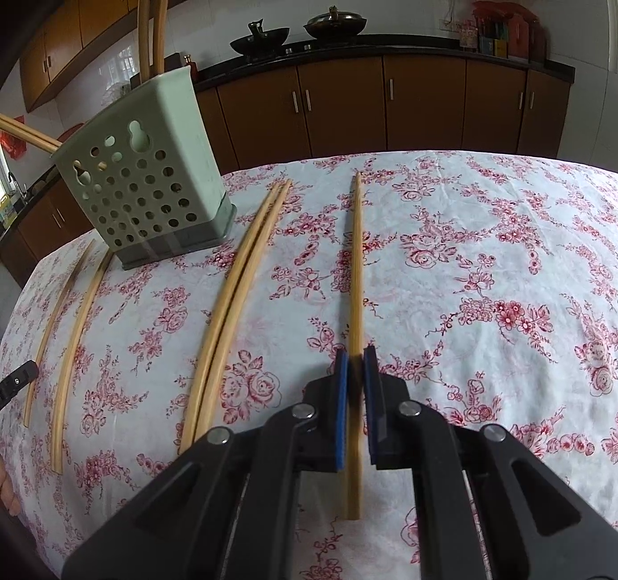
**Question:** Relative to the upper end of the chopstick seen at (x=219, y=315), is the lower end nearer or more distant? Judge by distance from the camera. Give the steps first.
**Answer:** Ends: lower (x=184, y=454); upper (x=277, y=183)
Axis, upper to lower (right, down, forward): (-0.13, 0.77, -0.62)
Result: nearer

